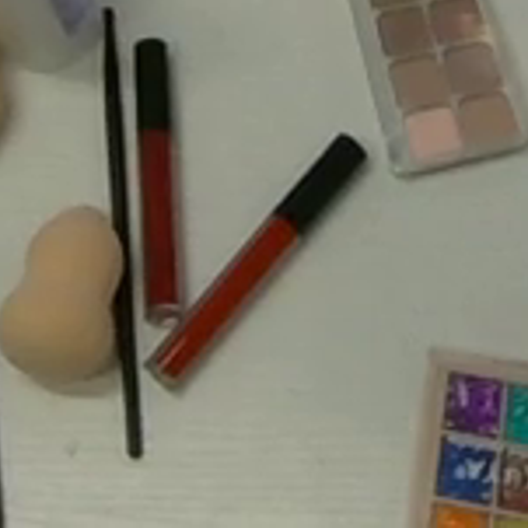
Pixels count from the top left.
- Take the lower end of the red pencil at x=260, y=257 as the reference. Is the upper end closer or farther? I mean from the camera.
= farther
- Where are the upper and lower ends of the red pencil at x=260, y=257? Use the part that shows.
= x=356, y=142 and x=158, y=378
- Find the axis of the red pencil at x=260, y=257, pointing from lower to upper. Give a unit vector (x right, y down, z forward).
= (0.66, -0.73, 0.16)
